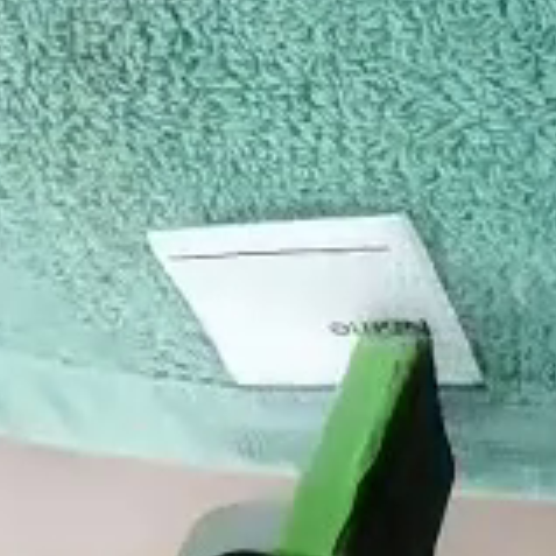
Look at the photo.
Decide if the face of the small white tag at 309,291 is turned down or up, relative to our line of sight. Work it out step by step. Normal (right, down, forward): [-0.36, 0.55, -0.75]
Result: Down.
